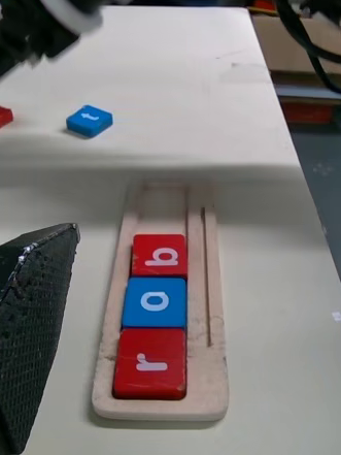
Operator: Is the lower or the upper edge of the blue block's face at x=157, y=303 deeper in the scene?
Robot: upper
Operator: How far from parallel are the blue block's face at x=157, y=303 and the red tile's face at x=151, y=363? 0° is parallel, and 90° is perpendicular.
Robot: 1°
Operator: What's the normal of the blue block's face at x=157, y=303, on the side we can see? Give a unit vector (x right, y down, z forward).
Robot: x=0.02, y=-0.74, z=-0.67
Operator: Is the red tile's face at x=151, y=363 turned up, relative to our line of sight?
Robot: yes
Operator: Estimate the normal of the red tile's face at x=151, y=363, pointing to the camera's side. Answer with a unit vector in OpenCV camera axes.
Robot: x=0.03, y=-0.73, z=-0.69
